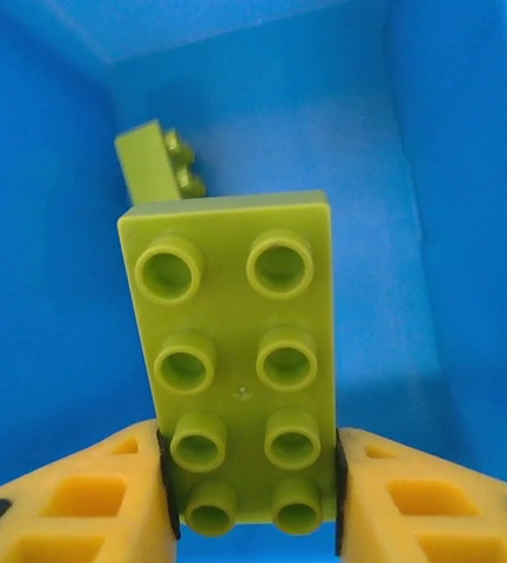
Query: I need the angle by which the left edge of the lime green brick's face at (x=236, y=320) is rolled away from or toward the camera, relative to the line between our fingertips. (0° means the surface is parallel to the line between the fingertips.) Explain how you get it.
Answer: Normal (right, down, forward): x=-0.06, y=0.31, z=-0.95
Line between the fingertips: x=1.00, y=0.00, z=-0.01
Result: 3 degrees away from the camera
